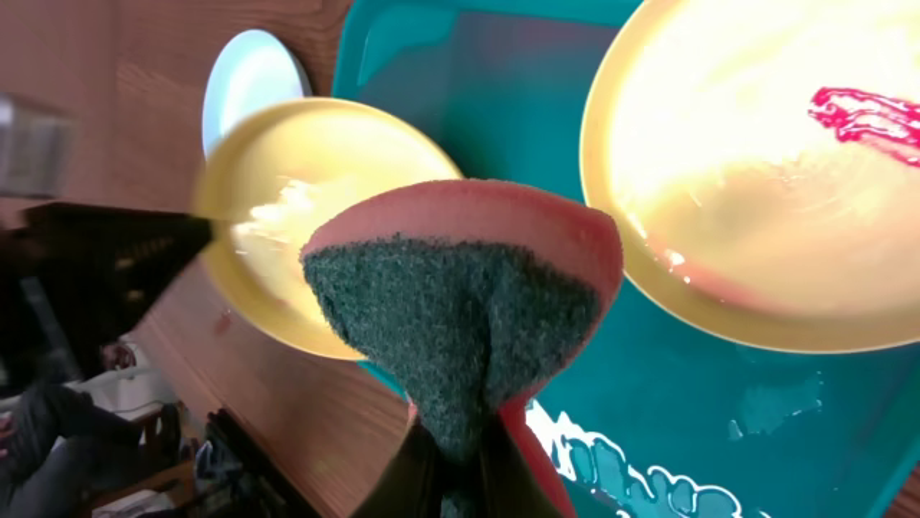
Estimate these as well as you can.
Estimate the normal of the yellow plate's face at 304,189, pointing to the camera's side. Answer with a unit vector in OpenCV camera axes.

[-0.16, 0.40, -0.90]

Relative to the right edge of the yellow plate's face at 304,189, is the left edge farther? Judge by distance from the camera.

Yes.

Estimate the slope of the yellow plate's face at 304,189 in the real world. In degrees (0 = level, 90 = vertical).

30 deg.

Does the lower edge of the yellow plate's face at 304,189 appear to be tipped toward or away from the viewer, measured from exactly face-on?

Away.

